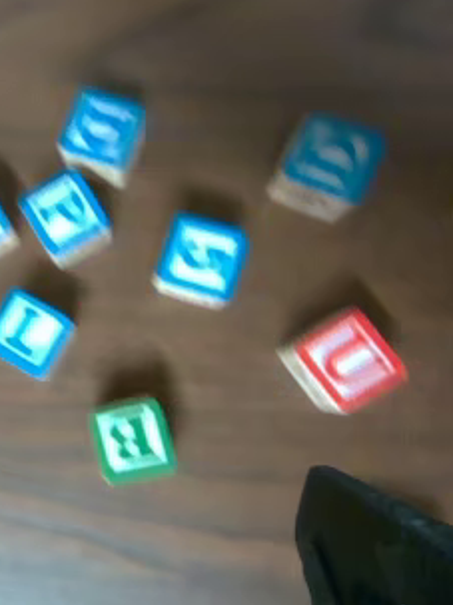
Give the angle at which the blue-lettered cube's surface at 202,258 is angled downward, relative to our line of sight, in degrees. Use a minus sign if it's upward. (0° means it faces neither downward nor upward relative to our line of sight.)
-11
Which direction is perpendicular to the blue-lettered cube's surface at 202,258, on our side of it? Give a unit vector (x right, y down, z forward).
x=0.13, y=-0.13, z=-0.98
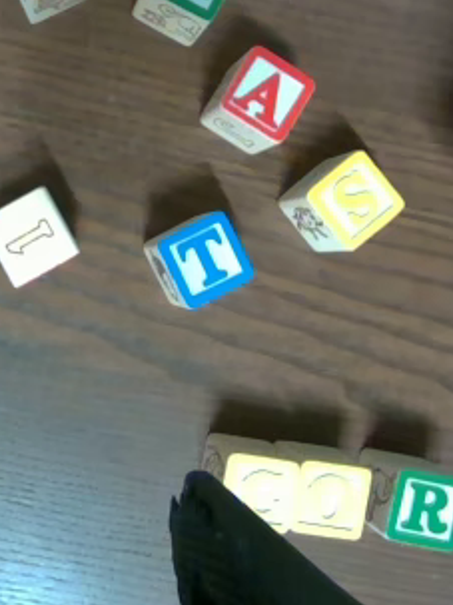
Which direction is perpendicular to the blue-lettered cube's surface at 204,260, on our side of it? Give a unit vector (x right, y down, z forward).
x=0.30, y=0.06, z=-0.95
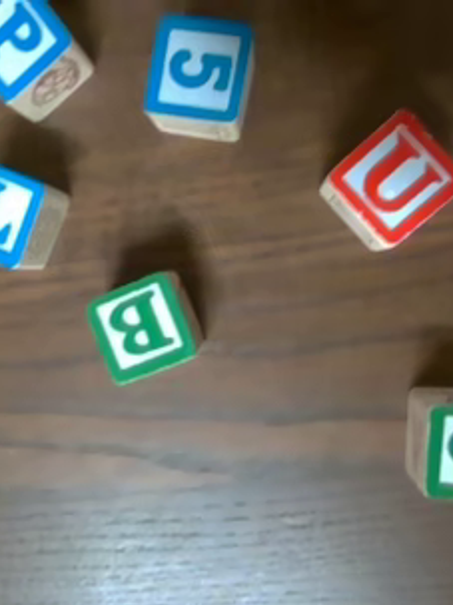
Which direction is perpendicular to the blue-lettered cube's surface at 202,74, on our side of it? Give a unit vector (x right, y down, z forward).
x=-0.05, y=0.04, z=-1.00
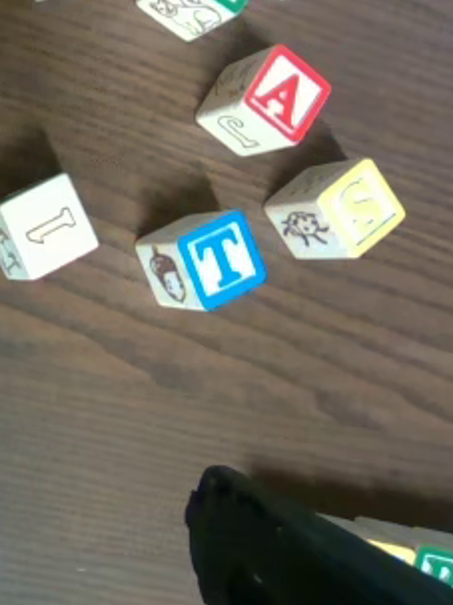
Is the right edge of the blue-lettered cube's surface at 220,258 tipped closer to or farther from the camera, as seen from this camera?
farther
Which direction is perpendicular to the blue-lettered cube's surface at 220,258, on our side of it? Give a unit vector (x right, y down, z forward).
x=0.60, y=0.05, z=-0.80
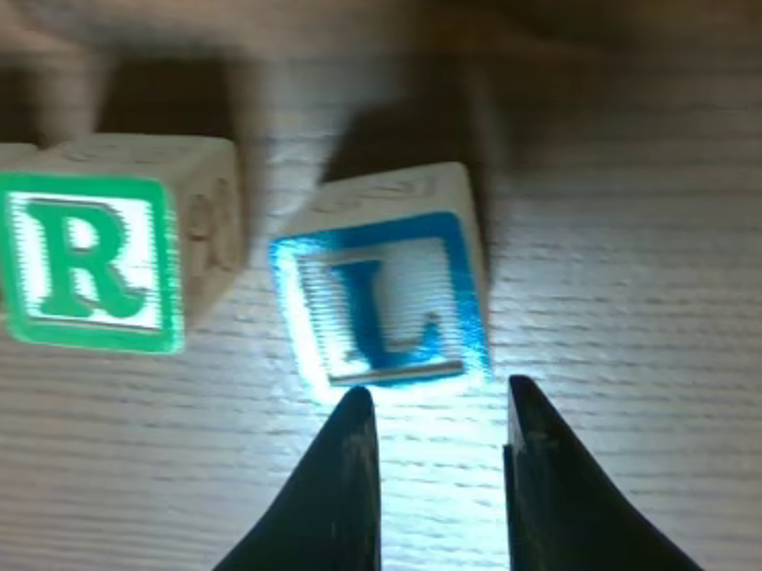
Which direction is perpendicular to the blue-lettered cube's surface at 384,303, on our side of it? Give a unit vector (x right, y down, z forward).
x=-0.14, y=0.37, z=-0.92
